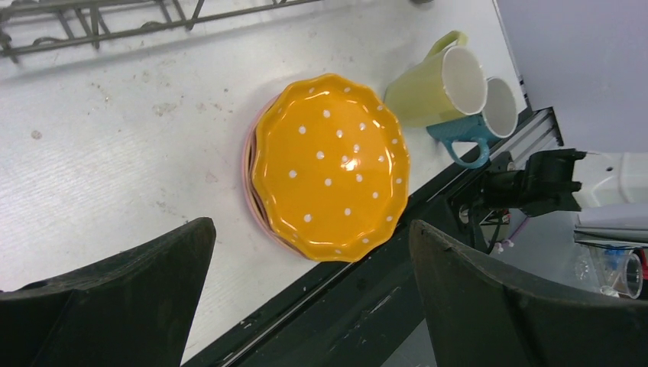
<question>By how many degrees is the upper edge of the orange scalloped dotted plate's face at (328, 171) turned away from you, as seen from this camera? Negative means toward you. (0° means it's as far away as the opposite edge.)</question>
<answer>5</answer>
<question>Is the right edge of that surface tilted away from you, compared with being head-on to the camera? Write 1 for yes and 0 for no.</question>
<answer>1</answer>
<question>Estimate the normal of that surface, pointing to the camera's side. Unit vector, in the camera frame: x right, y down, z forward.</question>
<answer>[0.52, -0.05, -0.85]</answer>
